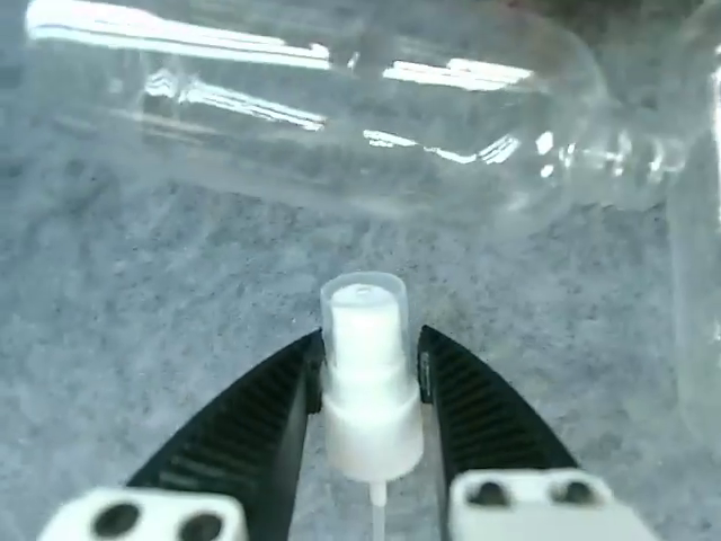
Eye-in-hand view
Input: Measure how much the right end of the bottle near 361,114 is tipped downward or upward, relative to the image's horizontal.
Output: 7 deg down
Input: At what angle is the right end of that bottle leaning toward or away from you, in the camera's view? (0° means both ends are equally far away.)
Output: 4 deg toward
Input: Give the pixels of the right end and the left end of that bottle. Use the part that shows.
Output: 683,154 and 25,72
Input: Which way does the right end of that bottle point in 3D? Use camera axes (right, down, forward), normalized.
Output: (0.99, 0.13, -0.01)
